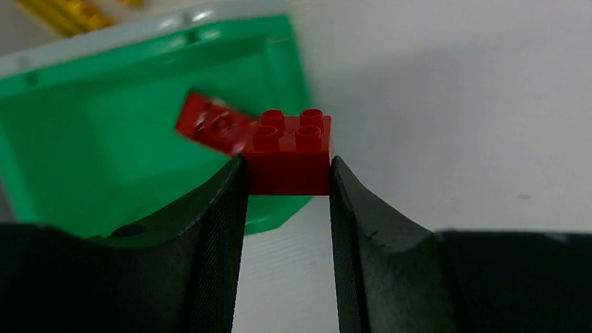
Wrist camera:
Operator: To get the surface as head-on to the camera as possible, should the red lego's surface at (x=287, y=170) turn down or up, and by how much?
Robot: Turn it 31° up
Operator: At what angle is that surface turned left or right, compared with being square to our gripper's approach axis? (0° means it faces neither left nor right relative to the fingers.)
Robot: 3° left
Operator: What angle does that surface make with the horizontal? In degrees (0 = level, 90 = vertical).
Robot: 15°
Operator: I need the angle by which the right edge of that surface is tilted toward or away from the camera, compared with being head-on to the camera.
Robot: 6° toward the camera
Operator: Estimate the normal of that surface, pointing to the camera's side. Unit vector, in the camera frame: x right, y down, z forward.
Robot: x=-0.08, y=0.51, z=-0.86
